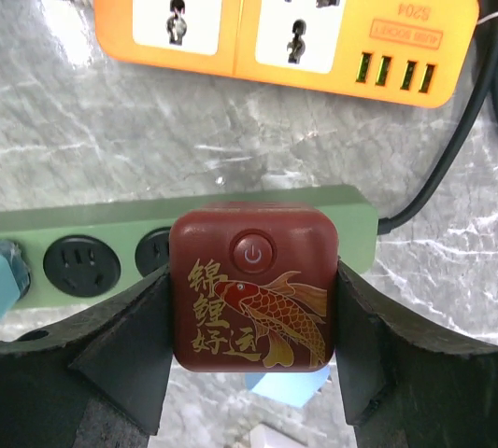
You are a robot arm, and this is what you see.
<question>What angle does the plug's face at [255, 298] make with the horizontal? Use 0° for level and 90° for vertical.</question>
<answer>27 degrees</answer>
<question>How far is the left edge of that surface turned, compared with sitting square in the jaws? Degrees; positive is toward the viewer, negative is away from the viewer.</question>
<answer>3</answer>
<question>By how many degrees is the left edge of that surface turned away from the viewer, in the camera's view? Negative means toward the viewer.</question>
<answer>0</answer>
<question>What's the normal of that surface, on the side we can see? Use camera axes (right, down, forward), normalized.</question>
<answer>x=-0.01, y=-0.01, z=-1.00</answer>
